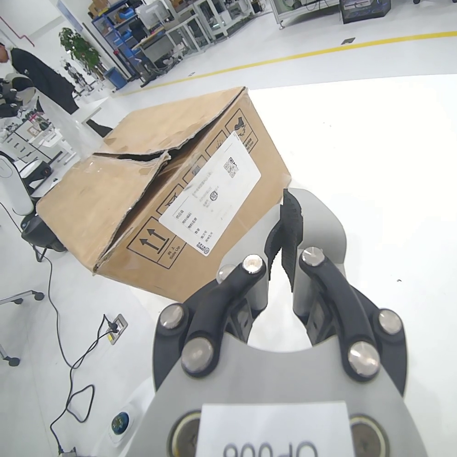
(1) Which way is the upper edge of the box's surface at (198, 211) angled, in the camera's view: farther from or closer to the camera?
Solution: closer to the camera
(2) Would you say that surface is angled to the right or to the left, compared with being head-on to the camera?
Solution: to the right
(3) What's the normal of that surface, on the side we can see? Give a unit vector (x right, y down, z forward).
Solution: x=0.66, y=0.24, z=-0.71
